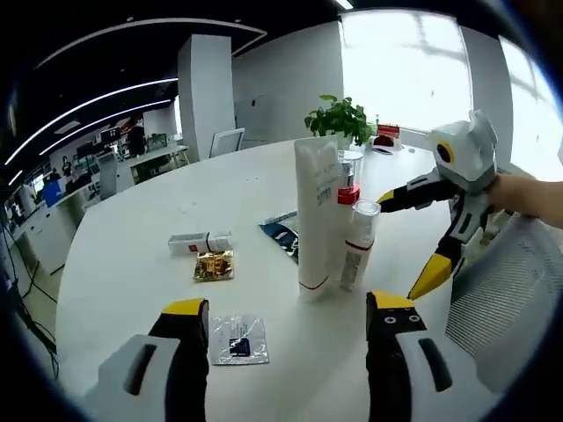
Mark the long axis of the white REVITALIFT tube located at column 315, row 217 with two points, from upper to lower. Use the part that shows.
column 316, row 135 and column 310, row 299
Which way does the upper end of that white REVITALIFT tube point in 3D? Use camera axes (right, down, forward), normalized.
x=-0.06, y=-0.89, z=-0.46
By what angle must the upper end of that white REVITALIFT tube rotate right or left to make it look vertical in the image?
turn it 2 degrees left
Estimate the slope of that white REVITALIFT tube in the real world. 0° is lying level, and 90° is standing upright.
88 degrees
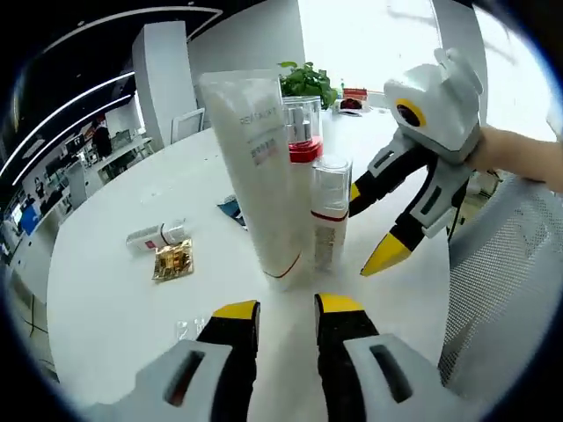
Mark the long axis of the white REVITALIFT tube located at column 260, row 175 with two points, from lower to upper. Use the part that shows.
column 290, row 287 and column 235, row 64
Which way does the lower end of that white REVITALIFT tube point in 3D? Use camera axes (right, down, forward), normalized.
x=0.17, y=0.79, z=0.59
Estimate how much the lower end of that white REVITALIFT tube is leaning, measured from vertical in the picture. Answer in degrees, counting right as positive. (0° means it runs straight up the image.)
14
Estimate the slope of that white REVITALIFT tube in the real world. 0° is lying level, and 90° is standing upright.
86 degrees
